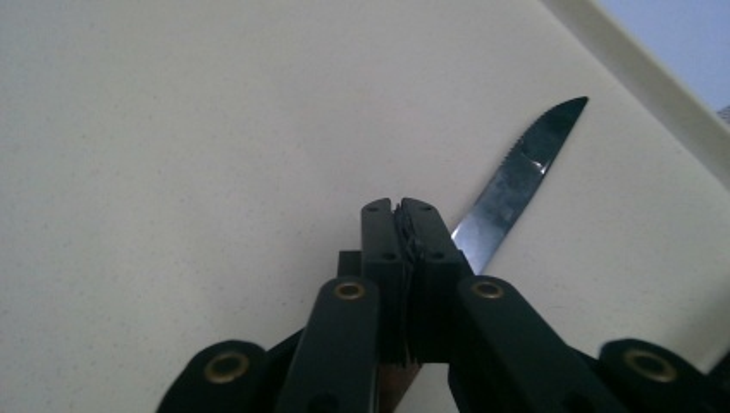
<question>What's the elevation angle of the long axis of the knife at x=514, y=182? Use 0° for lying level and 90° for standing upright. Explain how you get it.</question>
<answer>Ends: upper x=573, y=91; lower x=462, y=263
Axis, lower to upper (right, down, forward): (0.60, -0.69, 0.41)
Up: (0.16, -0.40, -0.90)
Result: 0 deg</answer>
